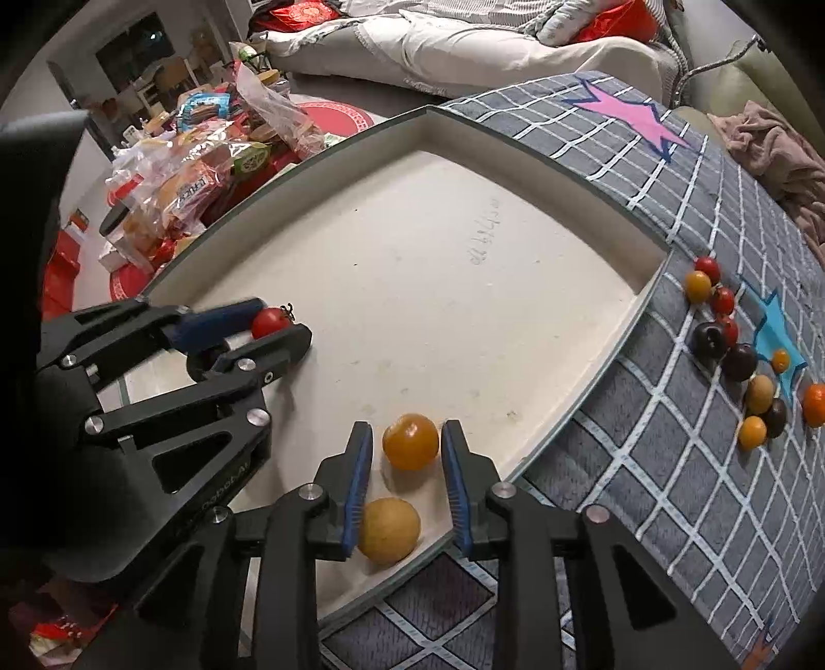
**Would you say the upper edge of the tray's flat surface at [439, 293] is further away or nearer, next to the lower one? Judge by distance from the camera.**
Further away

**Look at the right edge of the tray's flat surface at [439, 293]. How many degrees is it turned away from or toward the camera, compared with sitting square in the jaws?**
6° toward

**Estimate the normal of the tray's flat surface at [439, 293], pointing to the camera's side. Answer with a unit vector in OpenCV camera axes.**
x=-0.08, y=-0.42, z=-0.91

